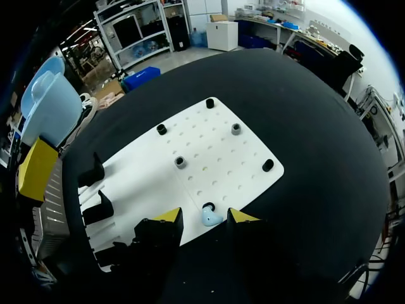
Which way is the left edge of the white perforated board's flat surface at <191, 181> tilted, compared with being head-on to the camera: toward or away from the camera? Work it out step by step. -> Normal (right, down, forward): x=-0.12, y=-0.46, z=-0.88
Result: Away
